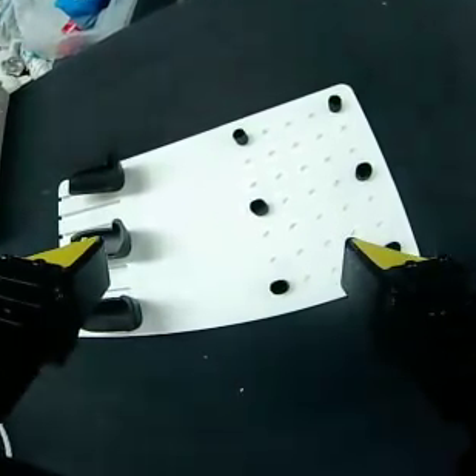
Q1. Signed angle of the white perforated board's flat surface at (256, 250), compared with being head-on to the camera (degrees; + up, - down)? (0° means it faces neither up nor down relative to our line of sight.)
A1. 4

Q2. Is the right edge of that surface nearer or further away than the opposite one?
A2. Nearer

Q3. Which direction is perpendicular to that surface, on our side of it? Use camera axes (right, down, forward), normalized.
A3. (-0.27, -0.11, -0.96)

